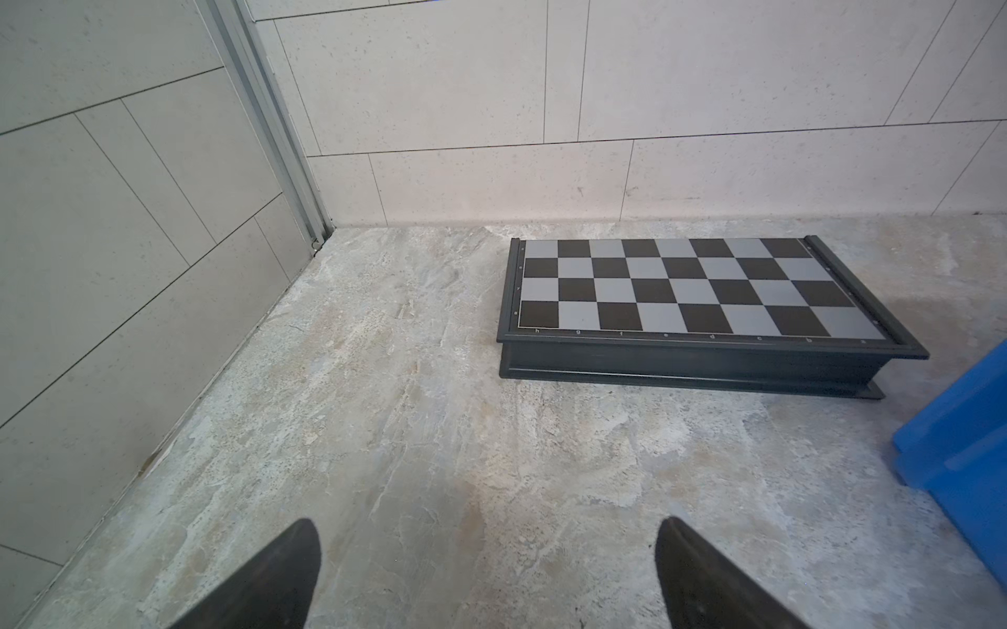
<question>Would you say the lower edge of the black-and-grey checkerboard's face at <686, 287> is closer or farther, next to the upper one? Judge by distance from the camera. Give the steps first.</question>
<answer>Normal (right, down, forward): [-0.09, -0.74, -0.67]
Result: closer</answer>
